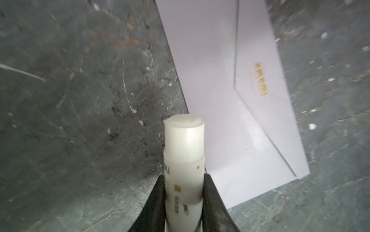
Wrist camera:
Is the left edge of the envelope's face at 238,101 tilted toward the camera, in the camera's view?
Yes.

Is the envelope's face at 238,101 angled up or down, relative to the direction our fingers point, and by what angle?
Up by 26 deg.

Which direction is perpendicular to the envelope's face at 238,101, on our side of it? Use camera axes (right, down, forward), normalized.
[0.11, 0.06, -0.99]

